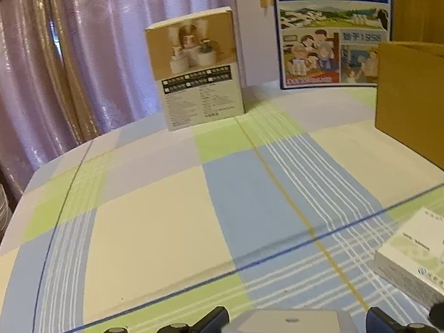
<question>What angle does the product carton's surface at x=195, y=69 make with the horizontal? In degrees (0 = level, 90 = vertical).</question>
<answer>89°</answer>
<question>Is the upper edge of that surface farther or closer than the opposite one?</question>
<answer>closer</answer>
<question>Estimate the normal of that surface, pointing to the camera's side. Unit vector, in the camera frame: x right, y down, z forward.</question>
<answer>(0.04, 0.50, -0.86)</answer>
